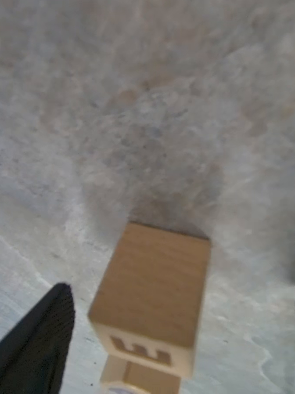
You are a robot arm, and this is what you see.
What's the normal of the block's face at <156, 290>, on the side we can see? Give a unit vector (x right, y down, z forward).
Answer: [-0.13, -0.57, -0.81]
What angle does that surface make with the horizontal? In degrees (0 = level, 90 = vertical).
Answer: 87 degrees
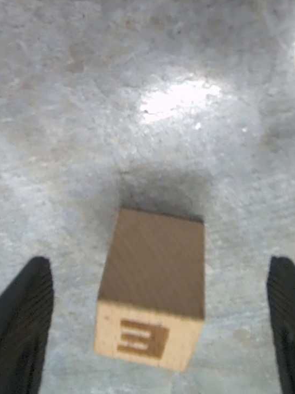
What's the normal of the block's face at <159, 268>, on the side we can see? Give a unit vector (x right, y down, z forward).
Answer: [0.09, -0.64, -0.76]
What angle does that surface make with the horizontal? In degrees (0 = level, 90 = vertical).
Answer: 89 degrees
